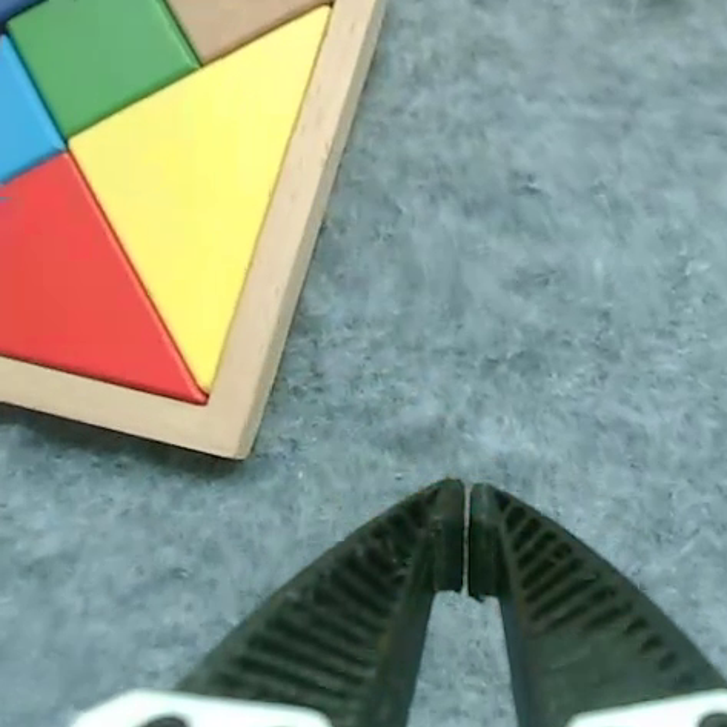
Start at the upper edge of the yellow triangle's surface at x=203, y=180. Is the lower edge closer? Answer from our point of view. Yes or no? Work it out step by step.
Normal (right, down, forward): x=-0.20, y=-0.15, z=-0.97
Result: yes
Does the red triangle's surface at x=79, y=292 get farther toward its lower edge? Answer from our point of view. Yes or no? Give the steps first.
Normal (right, down, forward): x=-0.23, y=-0.14, z=-0.96
Result: no
